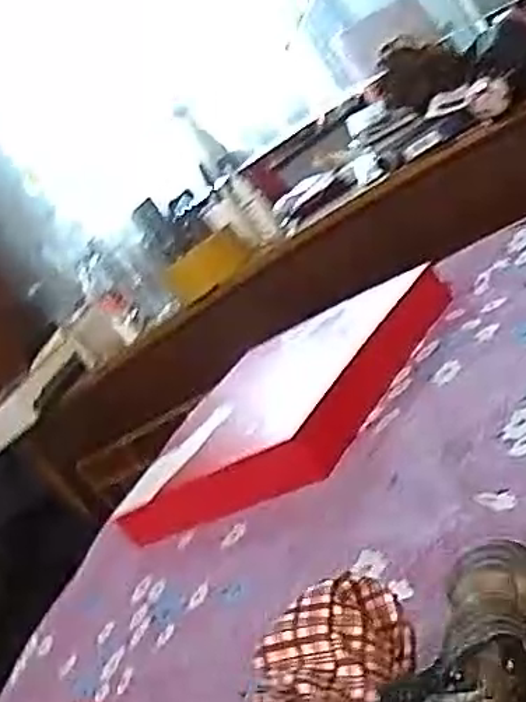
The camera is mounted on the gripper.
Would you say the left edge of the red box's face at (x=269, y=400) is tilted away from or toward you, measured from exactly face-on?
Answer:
Away
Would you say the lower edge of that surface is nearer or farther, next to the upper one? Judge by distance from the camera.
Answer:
Nearer
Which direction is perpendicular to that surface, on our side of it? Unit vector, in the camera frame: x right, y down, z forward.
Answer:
[-0.60, -0.78, -0.20]
